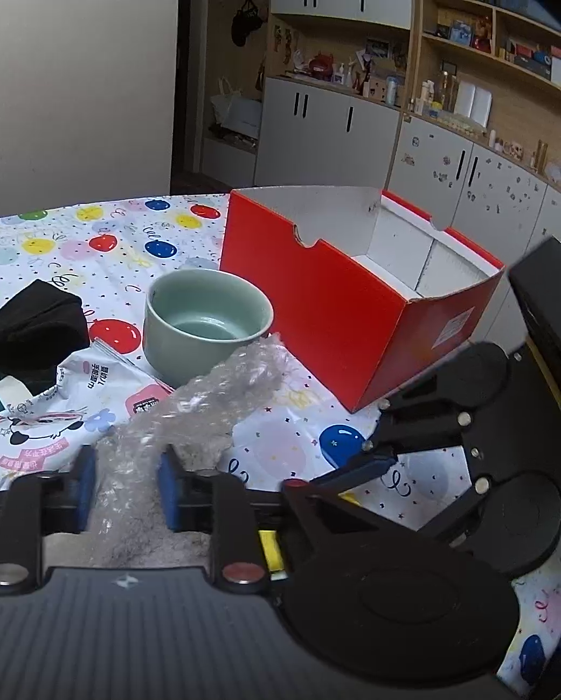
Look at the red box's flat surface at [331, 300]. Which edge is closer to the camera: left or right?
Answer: right
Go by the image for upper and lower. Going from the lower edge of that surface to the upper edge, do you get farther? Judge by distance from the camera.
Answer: no
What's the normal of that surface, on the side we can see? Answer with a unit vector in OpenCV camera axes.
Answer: [-0.73, 0.24, -0.63]
